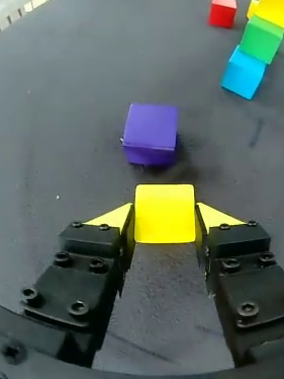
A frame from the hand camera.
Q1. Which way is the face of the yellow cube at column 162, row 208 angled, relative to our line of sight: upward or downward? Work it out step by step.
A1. Normal (right, down, forward): (-0.09, -0.36, -0.93)
Result: up

